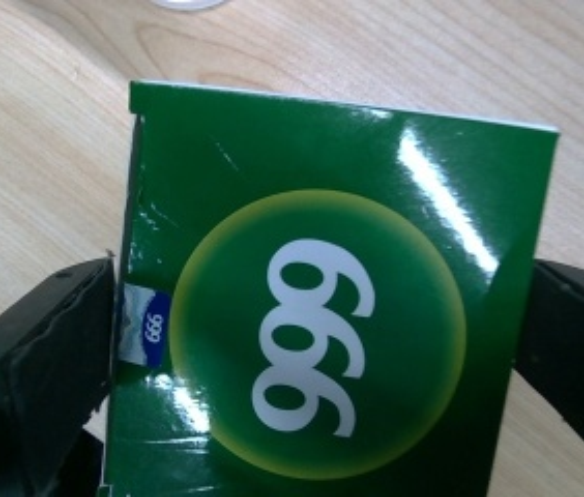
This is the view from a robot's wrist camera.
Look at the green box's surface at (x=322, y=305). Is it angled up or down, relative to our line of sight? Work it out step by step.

Normal (right, down, forward): x=-0.04, y=0.11, z=-0.99
Result: down

